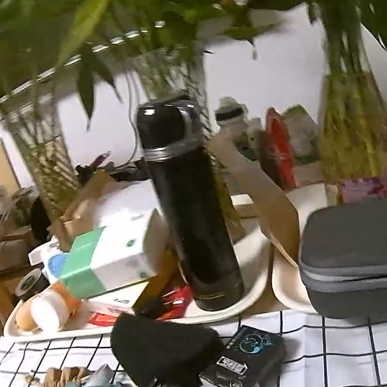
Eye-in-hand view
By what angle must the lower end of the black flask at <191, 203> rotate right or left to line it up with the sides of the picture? Turn it 18 deg left
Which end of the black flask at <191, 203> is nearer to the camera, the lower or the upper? Upper
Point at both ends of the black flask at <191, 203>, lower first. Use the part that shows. <227, 307> and <160, 98>
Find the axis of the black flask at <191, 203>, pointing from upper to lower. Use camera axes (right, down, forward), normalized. (0.29, 0.88, 0.37)
